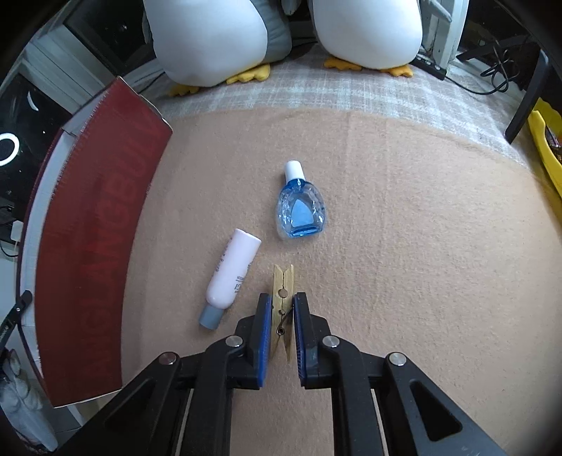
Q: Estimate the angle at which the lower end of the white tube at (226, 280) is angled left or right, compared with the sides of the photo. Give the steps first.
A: Ends: lower (205, 328); upper (249, 233)
Result: 25° left.
